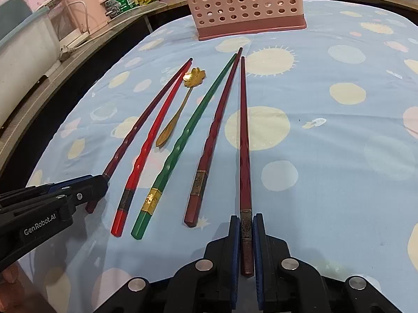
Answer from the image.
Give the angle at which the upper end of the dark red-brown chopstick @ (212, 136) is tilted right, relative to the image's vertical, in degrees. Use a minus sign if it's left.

16

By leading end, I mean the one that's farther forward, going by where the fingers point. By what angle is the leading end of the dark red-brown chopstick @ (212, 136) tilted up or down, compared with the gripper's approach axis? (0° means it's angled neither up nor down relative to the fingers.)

up by 42 deg

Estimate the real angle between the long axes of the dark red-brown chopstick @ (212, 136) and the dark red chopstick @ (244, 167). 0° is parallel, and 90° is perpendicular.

8 deg

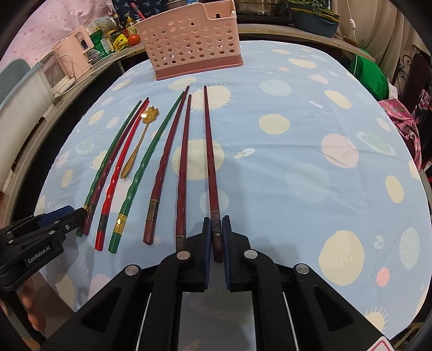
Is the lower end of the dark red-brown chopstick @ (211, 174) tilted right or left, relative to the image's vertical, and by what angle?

right by 5 deg

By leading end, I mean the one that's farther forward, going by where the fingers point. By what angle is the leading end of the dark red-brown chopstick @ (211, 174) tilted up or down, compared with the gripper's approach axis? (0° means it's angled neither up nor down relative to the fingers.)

up by 45 deg

